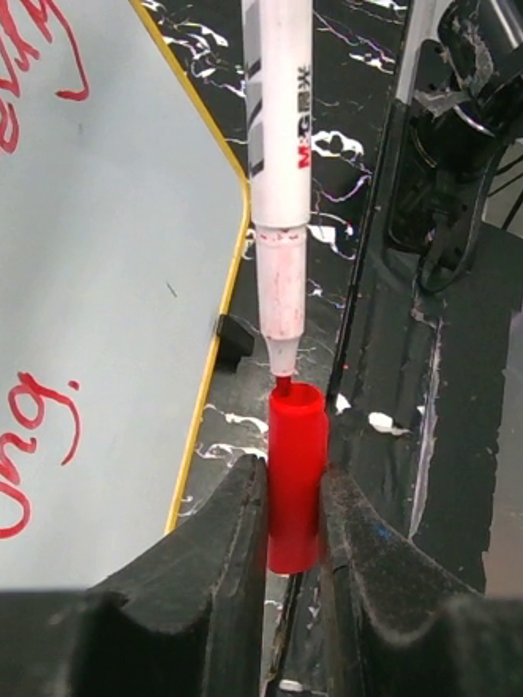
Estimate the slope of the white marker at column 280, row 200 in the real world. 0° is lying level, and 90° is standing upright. 46 degrees.
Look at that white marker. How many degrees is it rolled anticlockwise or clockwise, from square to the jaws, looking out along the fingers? 0 degrees.
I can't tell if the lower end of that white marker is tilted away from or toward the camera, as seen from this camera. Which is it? Away from the camera.
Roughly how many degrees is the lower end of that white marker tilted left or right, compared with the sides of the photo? Right by 1 degree.
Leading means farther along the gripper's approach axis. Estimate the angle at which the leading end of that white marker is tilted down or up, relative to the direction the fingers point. Up by 70 degrees.
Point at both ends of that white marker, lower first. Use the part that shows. column 283, row 377 and column 277, row 0
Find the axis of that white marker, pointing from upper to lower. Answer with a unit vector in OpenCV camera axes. (0.03, 0.89, 0.46)
